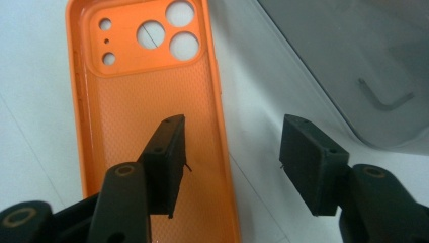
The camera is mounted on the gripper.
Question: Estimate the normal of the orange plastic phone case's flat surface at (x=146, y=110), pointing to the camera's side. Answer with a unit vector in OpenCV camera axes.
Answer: (-0.03, -0.06, -1.00)

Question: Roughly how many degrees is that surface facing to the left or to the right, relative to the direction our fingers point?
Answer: left by 3°

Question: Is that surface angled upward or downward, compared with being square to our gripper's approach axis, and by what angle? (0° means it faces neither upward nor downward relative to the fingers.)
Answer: up by 21°

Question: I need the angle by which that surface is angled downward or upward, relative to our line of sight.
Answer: up by 7°

